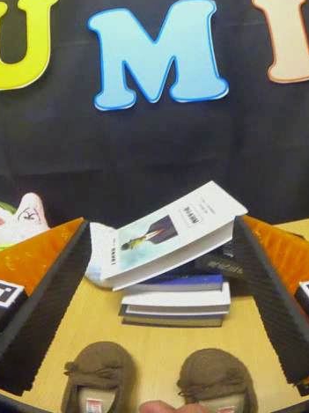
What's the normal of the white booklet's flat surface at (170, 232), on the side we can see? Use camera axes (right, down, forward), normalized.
(-0.50, -0.75, -0.42)
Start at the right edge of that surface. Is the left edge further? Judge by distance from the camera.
Yes
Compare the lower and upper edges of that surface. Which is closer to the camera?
Lower
